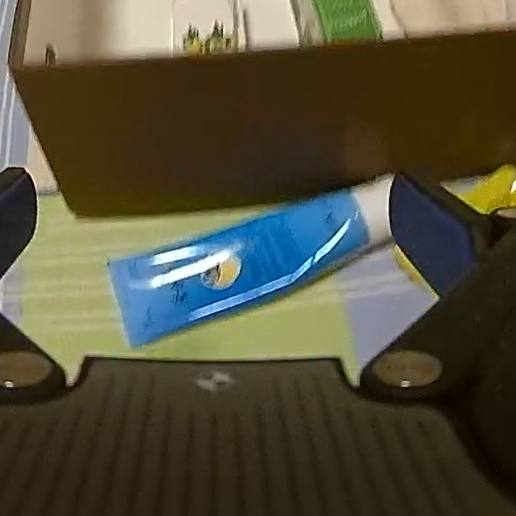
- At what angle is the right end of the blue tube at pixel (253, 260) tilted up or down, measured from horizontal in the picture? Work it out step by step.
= Ends: right (388, 205); left (115, 308)
Result: 21° up
